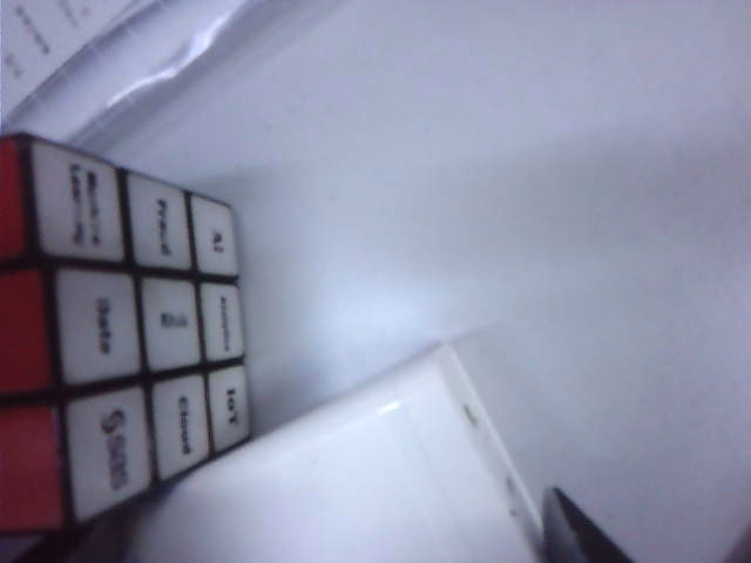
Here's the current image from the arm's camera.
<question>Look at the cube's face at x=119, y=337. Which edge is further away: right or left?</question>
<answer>right</answer>
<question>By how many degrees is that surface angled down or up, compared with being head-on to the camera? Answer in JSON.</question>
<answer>{"direction": "up", "degrees": 8}</answer>
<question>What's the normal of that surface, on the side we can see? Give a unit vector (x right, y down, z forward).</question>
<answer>[0.96, -0.13, -0.24]</answer>
